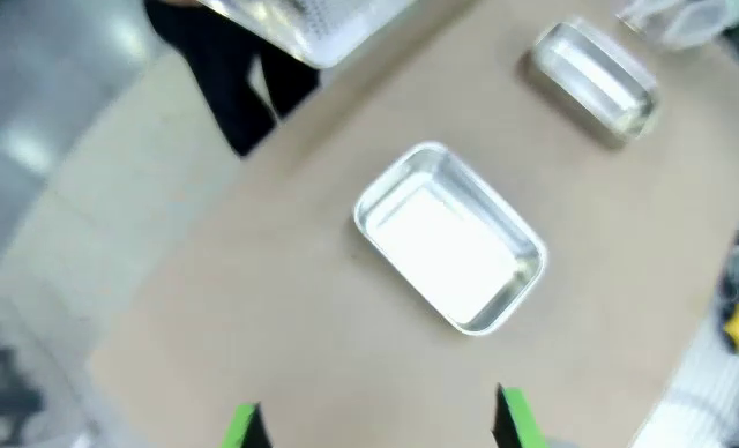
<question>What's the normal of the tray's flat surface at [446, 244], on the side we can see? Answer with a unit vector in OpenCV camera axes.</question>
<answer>x=0.05, y=-0.27, z=-0.96</answer>
